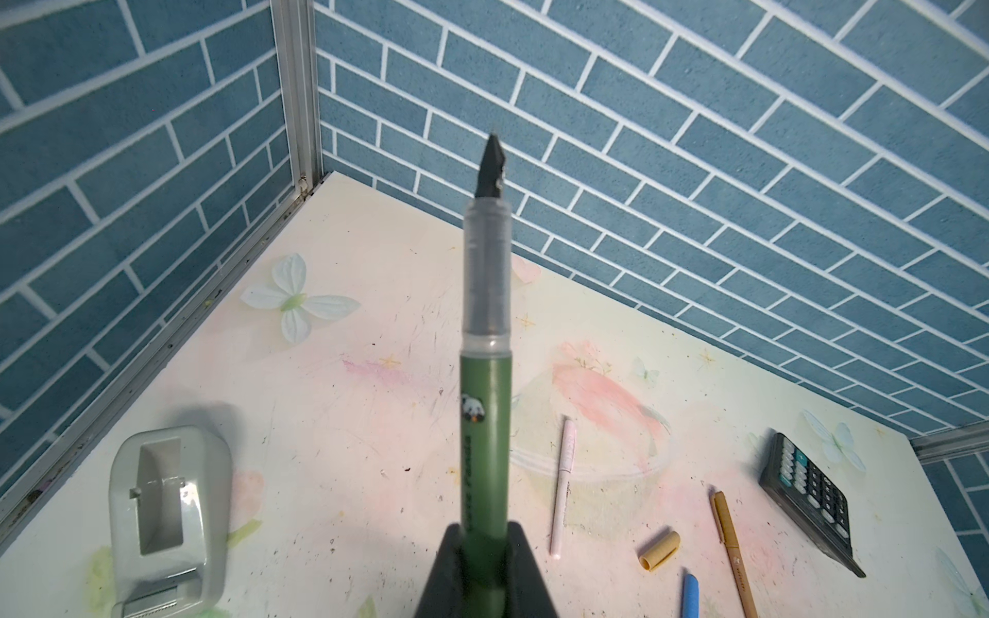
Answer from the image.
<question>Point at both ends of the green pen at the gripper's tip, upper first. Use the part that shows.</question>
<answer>[489, 134] and [482, 617]</answer>
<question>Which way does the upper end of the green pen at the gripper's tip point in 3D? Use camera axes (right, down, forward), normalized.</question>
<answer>(0.01, -1.00, 0.01)</answer>
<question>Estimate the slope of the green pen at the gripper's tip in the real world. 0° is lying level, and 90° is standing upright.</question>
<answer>35 deg.</answer>
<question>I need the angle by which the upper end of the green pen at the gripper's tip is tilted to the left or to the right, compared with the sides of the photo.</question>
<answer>To the right by 1 deg.</answer>
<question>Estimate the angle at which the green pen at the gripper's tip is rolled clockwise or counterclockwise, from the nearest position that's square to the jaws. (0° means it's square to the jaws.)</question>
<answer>Clockwise by 1 deg.</answer>
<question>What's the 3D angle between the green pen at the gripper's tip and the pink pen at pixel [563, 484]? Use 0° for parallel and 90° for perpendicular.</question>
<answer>44 deg.</answer>
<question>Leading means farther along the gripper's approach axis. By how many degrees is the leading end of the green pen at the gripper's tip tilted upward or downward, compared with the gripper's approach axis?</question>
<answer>Upward by 67 deg.</answer>
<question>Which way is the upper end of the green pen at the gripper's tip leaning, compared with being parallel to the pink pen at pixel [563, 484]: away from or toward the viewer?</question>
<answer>Toward the viewer.</answer>
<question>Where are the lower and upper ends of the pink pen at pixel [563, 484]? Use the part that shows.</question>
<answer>[553, 557] and [572, 419]</answer>
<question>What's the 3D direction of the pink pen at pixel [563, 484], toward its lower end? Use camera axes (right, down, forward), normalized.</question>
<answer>(-0.26, 0.71, -0.65)</answer>
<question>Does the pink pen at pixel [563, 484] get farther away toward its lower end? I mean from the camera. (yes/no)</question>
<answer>No.</answer>
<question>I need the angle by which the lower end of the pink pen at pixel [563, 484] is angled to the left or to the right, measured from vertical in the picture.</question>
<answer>To the left by 8 deg.</answer>
